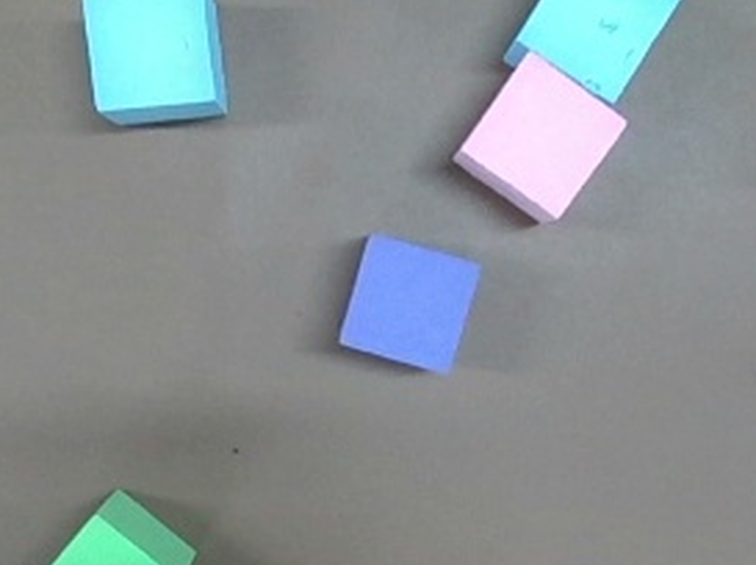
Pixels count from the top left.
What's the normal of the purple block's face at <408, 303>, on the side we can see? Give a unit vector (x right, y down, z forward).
x=-0.01, y=-0.02, z=-1.00

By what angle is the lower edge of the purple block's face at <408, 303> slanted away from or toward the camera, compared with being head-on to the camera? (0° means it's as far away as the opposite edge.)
0 degrees.

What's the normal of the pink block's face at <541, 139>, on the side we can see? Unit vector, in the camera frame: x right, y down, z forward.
x=-0.01, y=0.03, z=-1.00

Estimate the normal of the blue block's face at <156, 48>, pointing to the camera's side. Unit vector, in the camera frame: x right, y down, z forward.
x=0.01, y=0.02, z=-1.00

